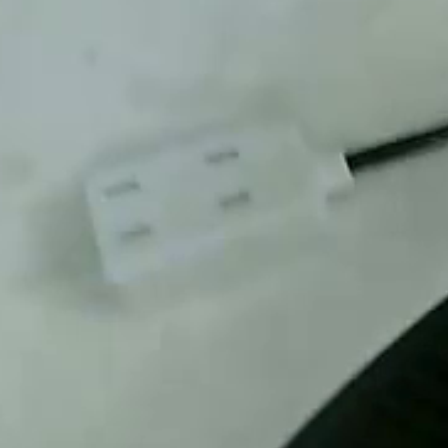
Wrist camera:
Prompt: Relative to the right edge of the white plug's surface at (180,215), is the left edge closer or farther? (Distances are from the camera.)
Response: Farther.

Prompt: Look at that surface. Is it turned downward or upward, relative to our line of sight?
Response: Up.

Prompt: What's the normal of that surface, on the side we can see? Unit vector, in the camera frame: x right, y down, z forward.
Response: x=-0.20, y=-0.47, z=-0.86

